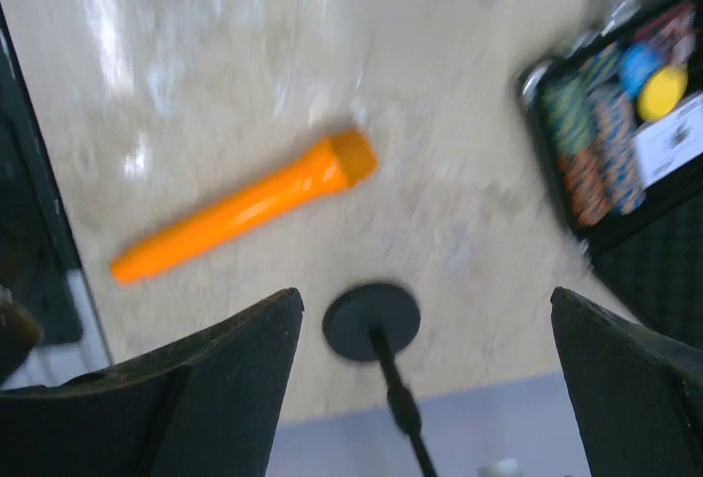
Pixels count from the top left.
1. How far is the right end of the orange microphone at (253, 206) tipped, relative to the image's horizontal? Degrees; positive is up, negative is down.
27
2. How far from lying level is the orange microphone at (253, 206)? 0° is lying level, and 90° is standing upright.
8 degrees.
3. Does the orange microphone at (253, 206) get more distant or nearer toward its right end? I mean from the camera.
Nearer.
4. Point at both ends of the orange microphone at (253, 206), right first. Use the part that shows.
(370, 146) and (114, 279)
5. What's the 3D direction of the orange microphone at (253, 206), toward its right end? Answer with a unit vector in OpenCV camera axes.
x=0.87, y=-0.44, z=-0.22
